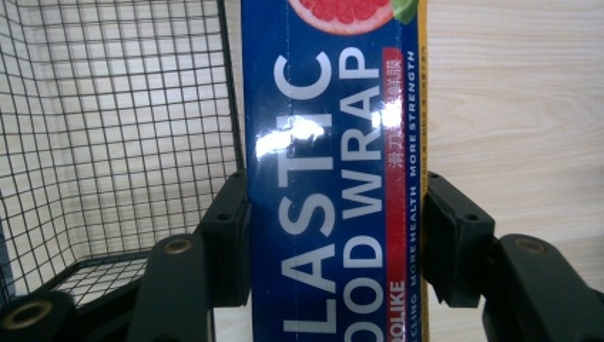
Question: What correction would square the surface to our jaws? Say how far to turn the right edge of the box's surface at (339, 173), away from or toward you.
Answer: Turn it 4° away from me.

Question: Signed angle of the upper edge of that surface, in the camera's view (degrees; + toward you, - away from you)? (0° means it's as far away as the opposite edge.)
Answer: 4

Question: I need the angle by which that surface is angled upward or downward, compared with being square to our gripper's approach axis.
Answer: 14° up.

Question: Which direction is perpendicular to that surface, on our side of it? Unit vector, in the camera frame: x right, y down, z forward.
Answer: [-0.06, 0.06, -1.00]

